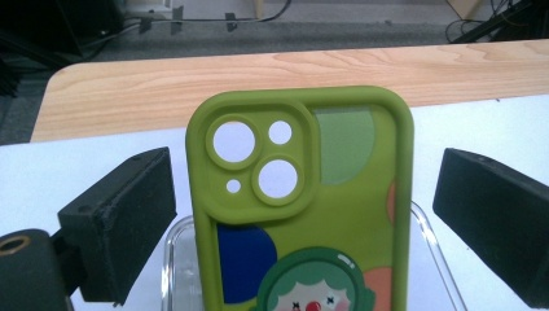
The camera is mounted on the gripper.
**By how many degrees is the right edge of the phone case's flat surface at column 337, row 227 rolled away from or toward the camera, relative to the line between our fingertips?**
5 deg away from the camera

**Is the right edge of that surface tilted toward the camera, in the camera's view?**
no

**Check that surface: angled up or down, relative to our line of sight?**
down

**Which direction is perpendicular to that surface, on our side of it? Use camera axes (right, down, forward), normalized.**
[0.08, 0.15, -0.99]

